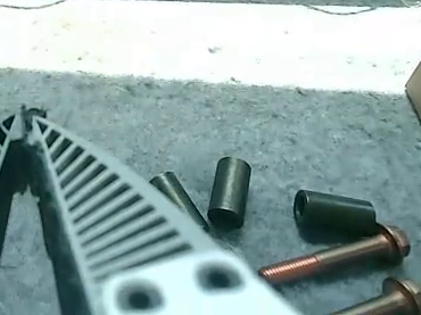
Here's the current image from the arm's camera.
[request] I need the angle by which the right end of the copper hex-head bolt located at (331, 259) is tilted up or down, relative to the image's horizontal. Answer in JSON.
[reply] {"direction": "up", "degrees": 15}
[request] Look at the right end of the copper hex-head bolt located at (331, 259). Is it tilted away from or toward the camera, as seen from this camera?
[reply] away
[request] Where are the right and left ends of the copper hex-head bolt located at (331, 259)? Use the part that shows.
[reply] (408, 238) and (260, 277)
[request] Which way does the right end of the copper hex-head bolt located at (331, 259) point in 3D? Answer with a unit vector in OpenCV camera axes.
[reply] (0.91, -0.22, 0.35)
